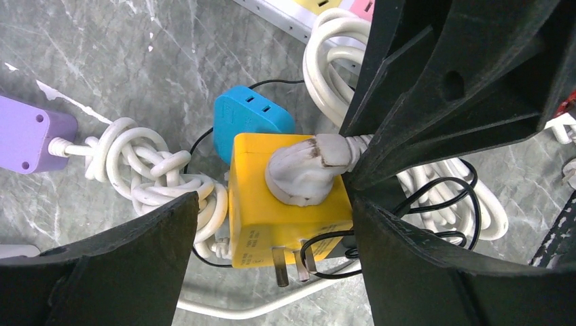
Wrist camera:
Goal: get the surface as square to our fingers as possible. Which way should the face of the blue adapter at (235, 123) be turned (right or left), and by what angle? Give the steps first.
Normal (right, down, forward): [-0.51, 0.57, -0.64]
Fingers: [0.01, -0.77, 0.64]
Result: Turn it 31° right
